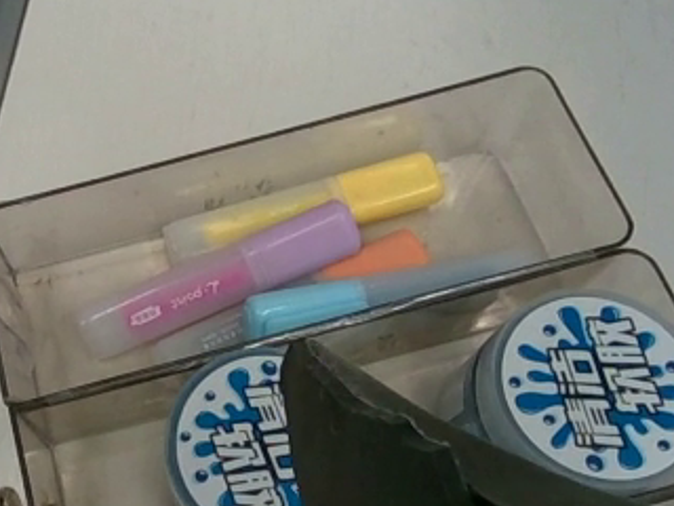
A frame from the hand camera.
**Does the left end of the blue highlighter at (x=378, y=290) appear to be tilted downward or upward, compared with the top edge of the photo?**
Downward.

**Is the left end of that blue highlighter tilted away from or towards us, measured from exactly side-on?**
Towards us.

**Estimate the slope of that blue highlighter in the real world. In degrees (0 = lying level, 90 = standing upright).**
10°.

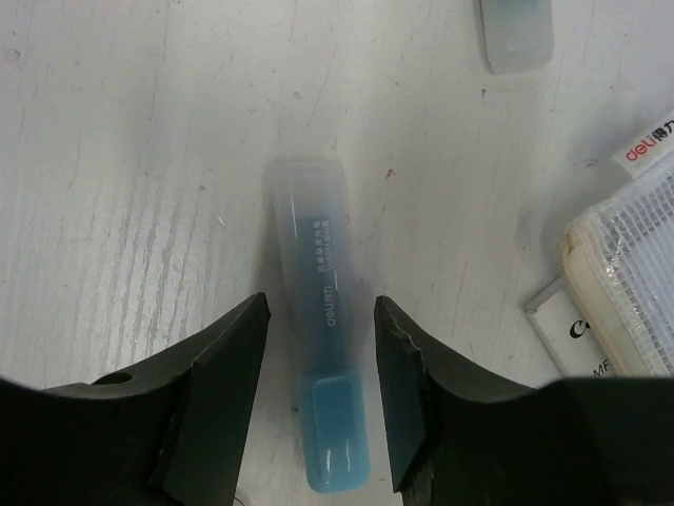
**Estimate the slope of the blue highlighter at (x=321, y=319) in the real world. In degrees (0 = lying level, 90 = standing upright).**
6°.

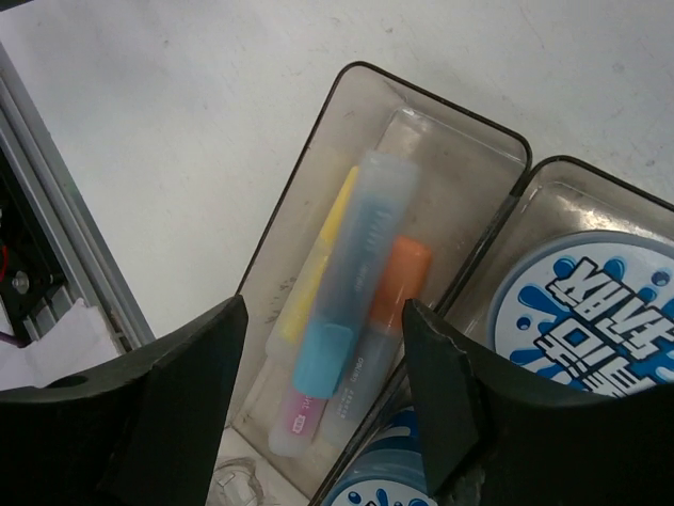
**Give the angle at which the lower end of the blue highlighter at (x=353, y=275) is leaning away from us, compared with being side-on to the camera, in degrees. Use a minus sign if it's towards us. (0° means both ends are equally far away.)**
11

